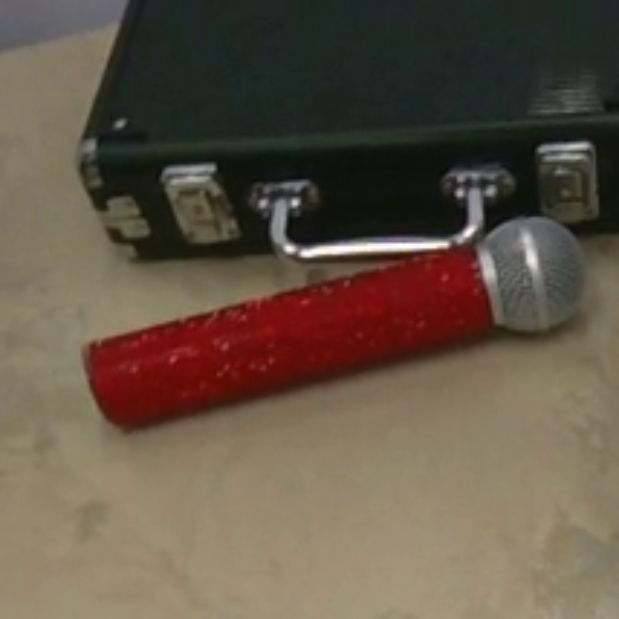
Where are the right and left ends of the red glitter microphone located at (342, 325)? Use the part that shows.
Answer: (583, 265) and (91, 389)
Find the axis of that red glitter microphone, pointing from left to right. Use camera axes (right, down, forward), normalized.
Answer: (0.96, -0.26, -0.09)
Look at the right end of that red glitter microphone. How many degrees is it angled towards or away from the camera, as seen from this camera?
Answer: Towards by 4°
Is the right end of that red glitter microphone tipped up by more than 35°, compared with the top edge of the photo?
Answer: No
